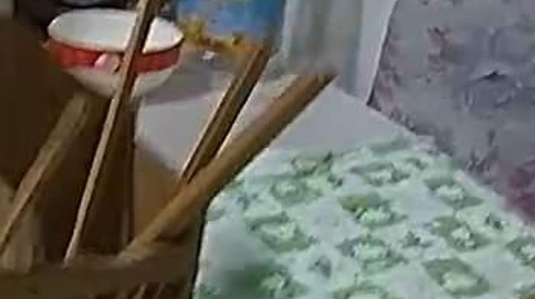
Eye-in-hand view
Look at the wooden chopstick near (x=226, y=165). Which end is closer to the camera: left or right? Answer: right
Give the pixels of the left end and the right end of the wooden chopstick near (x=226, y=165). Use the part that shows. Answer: (x=126, y=262) and (x=326, y=69)
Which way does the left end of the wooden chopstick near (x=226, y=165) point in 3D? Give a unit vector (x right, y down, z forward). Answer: (-0.67, 0.63, 0.40)
